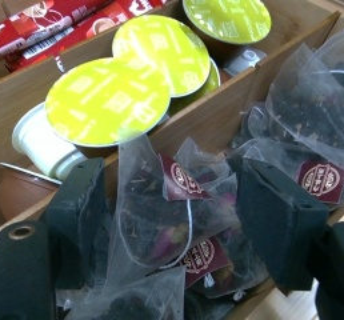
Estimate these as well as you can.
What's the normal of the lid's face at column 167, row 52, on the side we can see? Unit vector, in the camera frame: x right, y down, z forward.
[0.27, -0.36, -0.89]
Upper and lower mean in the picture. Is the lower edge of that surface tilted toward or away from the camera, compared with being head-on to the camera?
toward
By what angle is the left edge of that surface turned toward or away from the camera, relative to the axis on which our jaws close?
toward by 10 degrees
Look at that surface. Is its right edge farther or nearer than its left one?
farther
